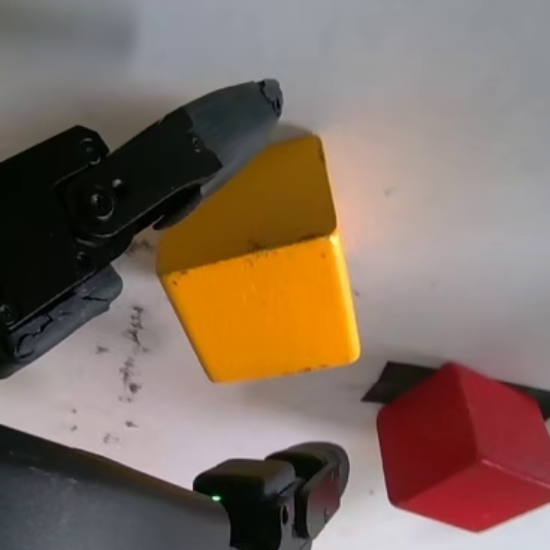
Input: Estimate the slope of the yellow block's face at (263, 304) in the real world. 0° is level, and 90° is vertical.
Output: 2 degrees.
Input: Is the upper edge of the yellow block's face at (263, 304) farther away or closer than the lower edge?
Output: Closer.
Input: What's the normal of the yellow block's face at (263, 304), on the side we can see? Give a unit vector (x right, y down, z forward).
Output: [0.03, 0.62, -0.78]
